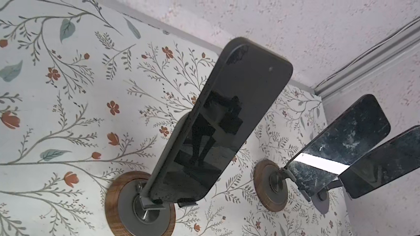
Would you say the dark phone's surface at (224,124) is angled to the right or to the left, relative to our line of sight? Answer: To the right
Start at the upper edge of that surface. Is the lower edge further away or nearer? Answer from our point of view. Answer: Further away
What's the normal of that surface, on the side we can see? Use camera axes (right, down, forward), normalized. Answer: x=0.47, y=0.60, z=-0.65
